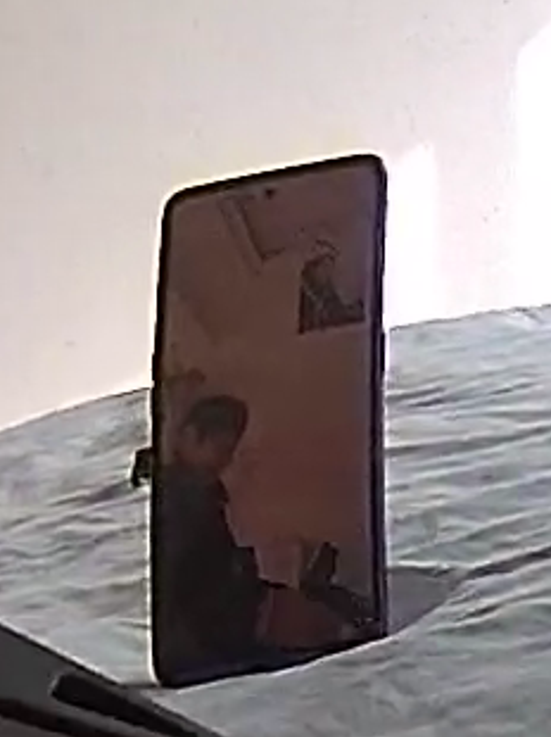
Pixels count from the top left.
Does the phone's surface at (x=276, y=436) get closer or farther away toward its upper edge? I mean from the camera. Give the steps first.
Normal (right, down, forward): (-0.27, -0.31, -0.91)
Result: farther away
